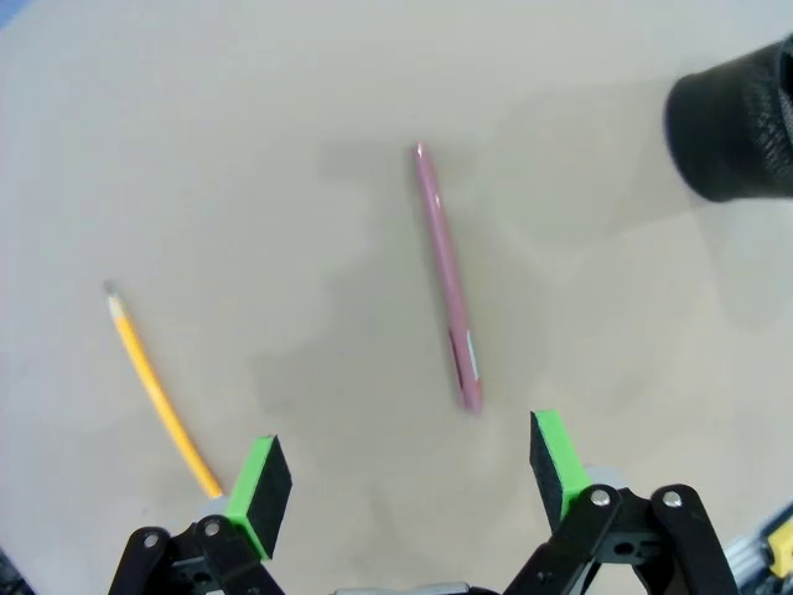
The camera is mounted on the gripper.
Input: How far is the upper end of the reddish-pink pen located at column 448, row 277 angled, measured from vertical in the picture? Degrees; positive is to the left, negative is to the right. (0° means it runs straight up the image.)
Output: 12
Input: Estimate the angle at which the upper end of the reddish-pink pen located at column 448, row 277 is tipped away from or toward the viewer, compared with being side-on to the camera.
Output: toward the viewer by 7°
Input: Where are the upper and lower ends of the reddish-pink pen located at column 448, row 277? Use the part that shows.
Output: column 419, row 143 and column 474, row 412
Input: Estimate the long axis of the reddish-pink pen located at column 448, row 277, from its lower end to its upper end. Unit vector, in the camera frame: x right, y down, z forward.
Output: (-0.21, -0.97, -0.13)
